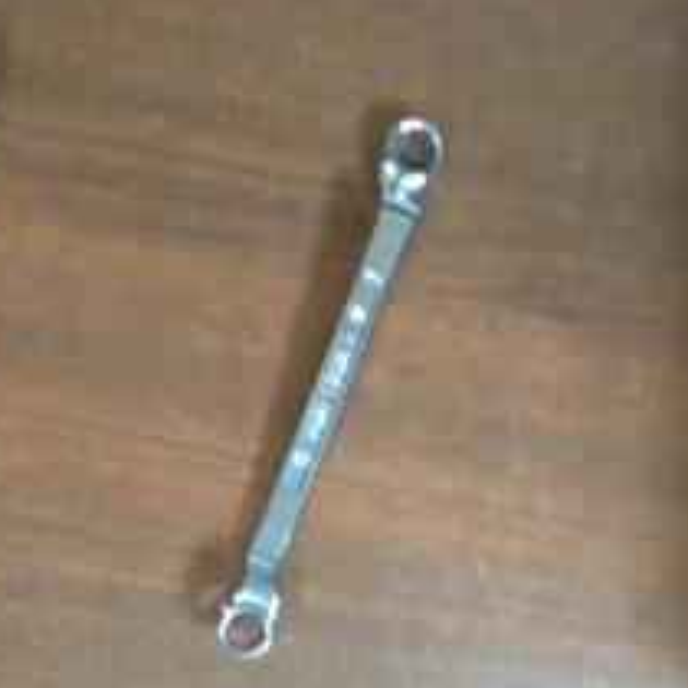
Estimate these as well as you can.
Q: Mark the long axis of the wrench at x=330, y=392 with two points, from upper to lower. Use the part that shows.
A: x=433, y=123 and x=230, y=654
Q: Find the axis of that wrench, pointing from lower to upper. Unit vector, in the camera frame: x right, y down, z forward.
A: x=0.35, y=-0.93, z=0.15
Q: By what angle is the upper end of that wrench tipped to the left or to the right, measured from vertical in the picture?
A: 21 degrees to the right
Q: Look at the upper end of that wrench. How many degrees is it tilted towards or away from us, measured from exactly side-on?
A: 7 degrees away from us
